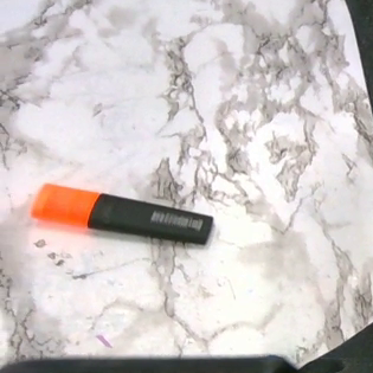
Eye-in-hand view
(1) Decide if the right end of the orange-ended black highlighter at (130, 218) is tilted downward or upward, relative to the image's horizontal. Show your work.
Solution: Ends: right (210, 232); left (34, 200)
Result: Down
